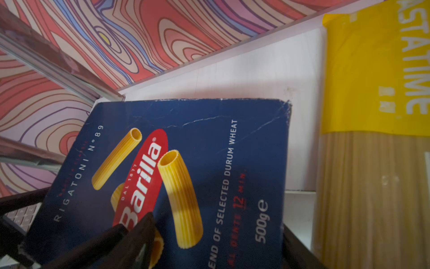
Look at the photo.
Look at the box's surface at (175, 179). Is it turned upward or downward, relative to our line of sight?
upward

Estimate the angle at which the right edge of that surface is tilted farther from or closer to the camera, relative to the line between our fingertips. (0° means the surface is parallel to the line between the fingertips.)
20 deg closer to the camera

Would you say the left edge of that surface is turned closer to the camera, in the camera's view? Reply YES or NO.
NO

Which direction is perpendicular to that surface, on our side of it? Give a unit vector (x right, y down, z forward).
x=-0.29, y=-0.43, z=-0.85

